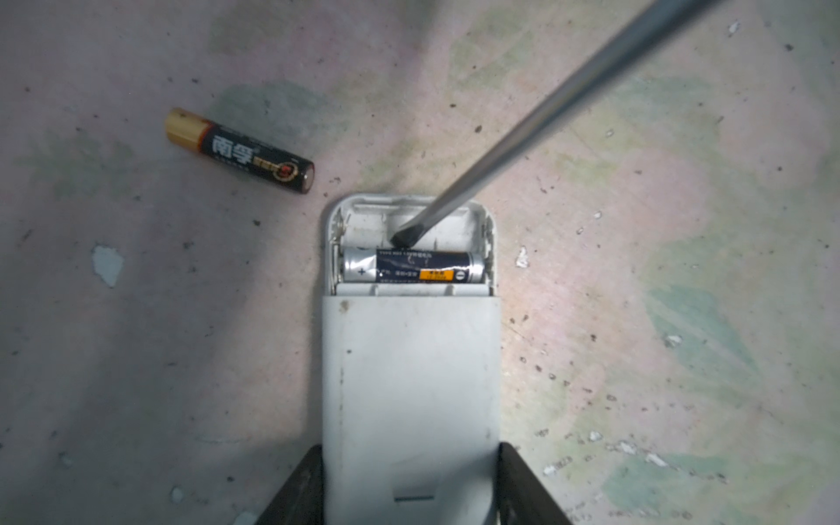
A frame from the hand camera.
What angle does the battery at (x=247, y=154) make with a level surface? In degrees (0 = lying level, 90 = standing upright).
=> 1°
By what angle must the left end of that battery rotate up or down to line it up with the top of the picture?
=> turn it down by 22°
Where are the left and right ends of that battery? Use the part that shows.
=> (x=164, y=122) and (x=312, y=180)
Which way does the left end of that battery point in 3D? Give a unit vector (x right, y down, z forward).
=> (-0.93, -0.34, -0.09)
